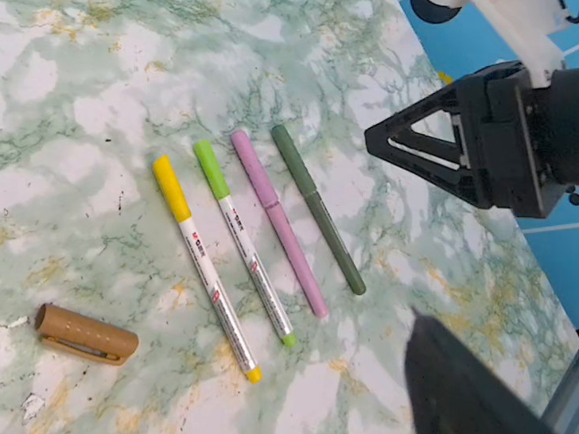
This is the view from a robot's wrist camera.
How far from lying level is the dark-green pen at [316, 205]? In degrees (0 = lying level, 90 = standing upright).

1 deg

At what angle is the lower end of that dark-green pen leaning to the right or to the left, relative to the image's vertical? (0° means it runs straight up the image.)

27 deg right

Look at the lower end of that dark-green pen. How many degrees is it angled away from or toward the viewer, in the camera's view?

8 deg away

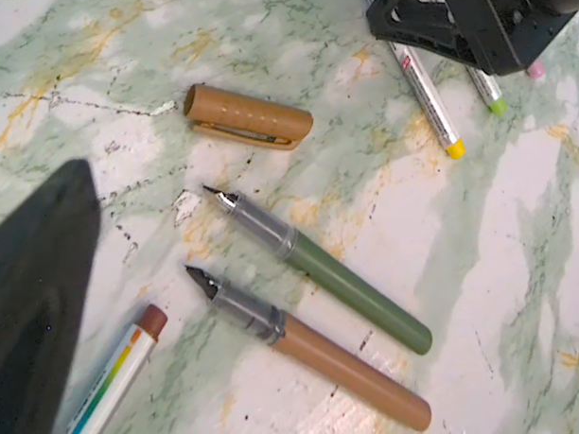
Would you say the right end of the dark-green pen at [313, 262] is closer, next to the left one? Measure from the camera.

no

